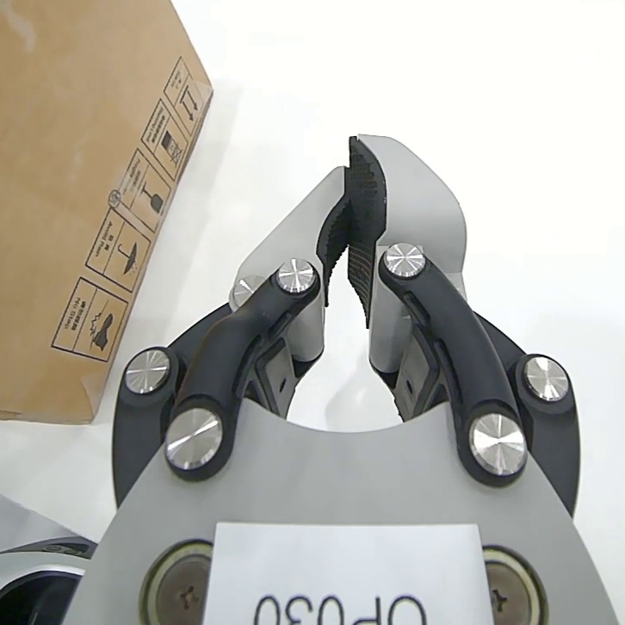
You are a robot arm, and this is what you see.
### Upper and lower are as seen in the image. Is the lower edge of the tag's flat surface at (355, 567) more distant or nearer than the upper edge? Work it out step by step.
Normal (right, down, forward): [-0.06, -0.61, -0.79]
Result: Nearer

